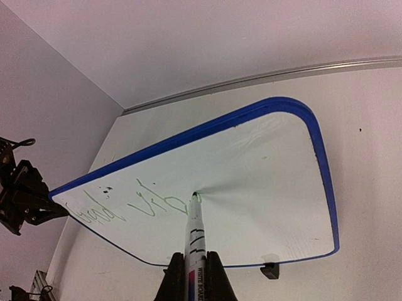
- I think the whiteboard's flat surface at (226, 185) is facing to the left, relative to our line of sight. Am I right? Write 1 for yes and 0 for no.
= 1
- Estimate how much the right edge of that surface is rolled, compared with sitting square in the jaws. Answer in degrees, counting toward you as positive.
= 12
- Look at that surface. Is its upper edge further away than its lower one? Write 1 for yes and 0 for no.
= 0
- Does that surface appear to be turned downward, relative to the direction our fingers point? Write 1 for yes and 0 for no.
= 1
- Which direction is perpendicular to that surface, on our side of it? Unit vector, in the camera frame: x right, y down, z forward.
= (-0.18, 0.70, -0.70)
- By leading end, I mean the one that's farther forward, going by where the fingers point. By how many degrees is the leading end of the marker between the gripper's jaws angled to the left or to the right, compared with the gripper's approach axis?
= 0 deg
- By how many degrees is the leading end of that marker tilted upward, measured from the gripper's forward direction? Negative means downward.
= -12
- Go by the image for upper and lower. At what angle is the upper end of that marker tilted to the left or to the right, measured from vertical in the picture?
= 0 deg
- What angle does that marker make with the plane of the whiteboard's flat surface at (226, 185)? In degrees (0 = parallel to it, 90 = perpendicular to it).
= 57 deg
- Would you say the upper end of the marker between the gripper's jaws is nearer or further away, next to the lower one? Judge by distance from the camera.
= further away
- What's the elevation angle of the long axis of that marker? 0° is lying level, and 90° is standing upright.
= 30 deg
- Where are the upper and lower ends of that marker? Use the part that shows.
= (195, 192) and (195, 300)
